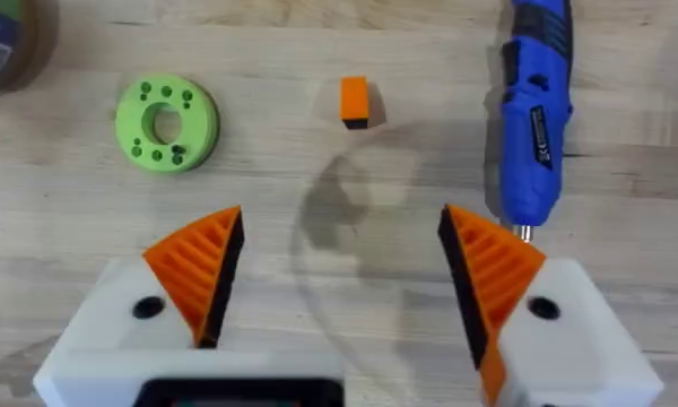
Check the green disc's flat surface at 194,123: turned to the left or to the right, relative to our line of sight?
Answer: left
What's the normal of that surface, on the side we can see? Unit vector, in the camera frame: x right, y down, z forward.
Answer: [-0.07, 0.10, -0.99]
